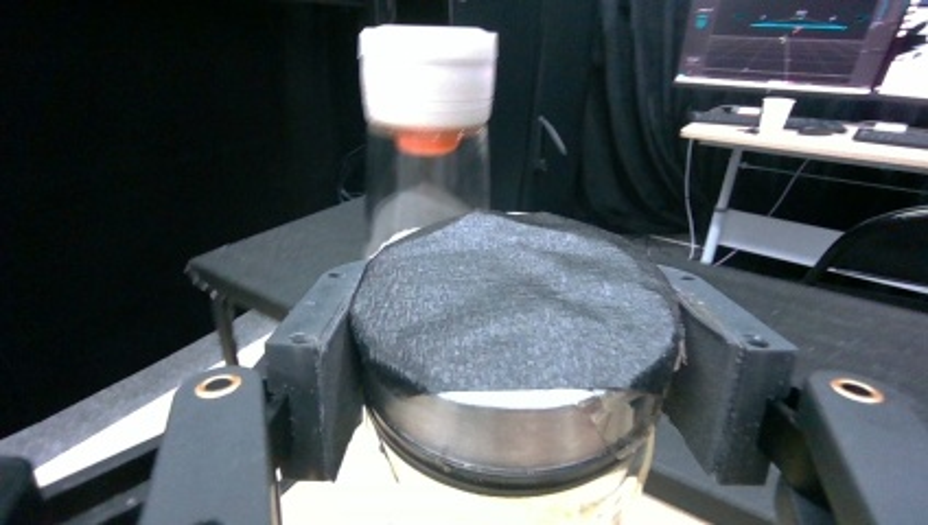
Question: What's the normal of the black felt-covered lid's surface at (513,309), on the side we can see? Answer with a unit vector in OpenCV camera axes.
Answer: x=-0.08, y=-0.79, z=-0.61

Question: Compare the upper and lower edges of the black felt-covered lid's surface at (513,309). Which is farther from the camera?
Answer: upper

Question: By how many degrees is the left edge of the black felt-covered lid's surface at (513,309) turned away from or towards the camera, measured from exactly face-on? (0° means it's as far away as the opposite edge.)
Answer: 1 degree away

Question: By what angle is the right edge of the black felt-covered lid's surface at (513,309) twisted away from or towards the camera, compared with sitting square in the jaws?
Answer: 5 degrees towards

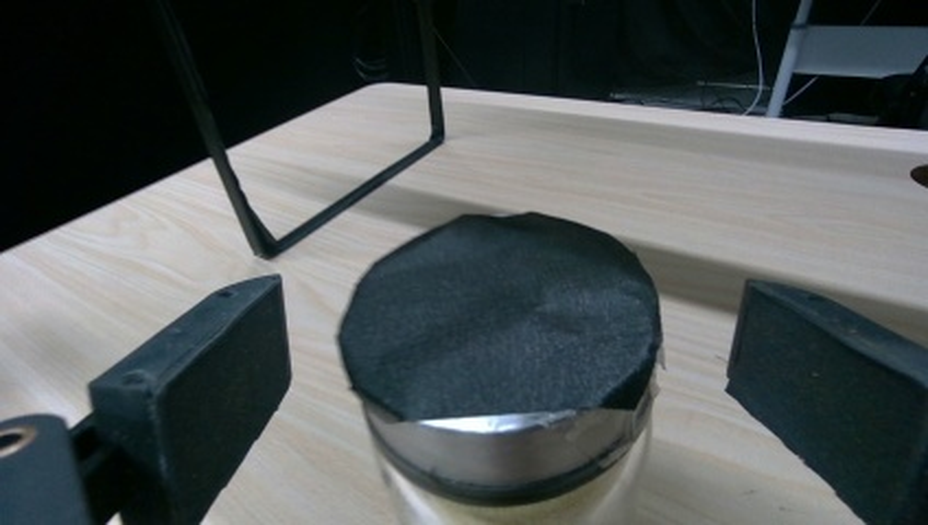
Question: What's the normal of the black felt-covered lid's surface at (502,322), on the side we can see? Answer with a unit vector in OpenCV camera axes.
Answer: x=-0.18, y=-0.75, z=-0.64

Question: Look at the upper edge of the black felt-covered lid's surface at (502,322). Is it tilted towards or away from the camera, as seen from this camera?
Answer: away

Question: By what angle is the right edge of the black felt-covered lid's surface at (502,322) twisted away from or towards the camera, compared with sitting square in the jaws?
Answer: 11 degrees towards

